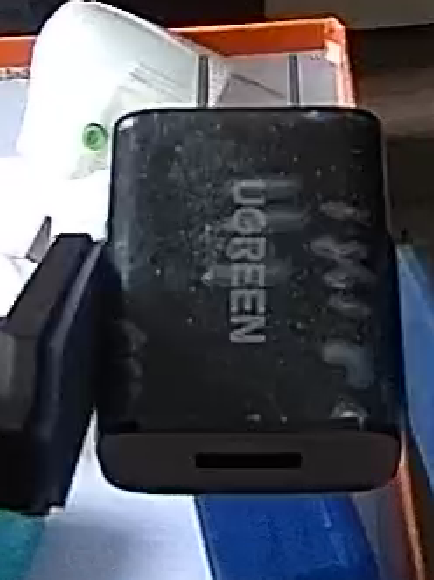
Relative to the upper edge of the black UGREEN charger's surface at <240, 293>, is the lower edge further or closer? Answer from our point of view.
closer
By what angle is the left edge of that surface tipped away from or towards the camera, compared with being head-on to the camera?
away by 3 deg
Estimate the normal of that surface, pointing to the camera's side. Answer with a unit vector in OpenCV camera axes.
x=-0.06, y=-0.51, z=-0.86
